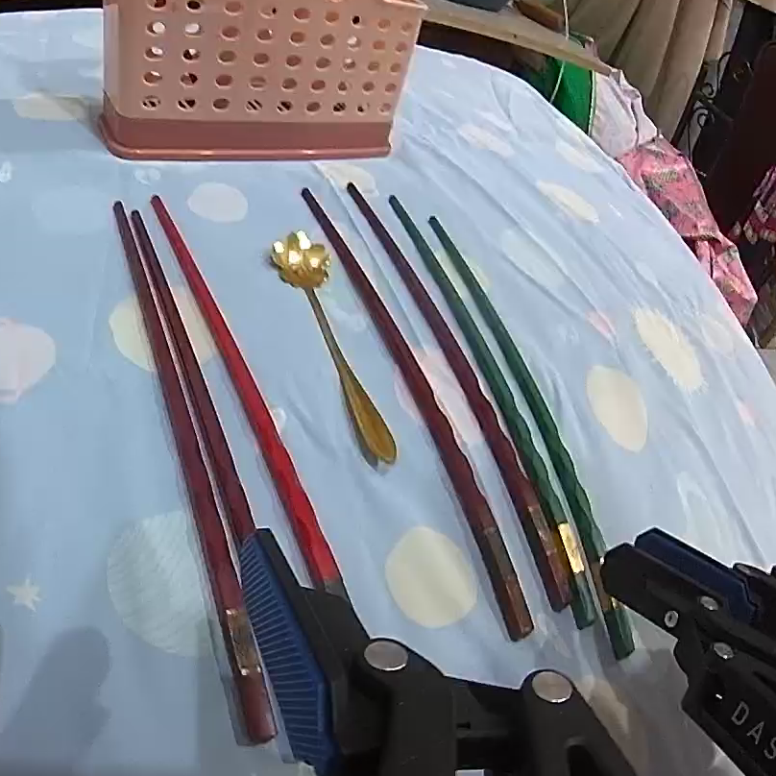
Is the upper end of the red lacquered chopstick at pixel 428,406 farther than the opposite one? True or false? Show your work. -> Ends: upper 302,189; lower 523,637
Axis, lower to upper (right, down, forward): [-0.39, -0.77, 0.50]
Result: True.
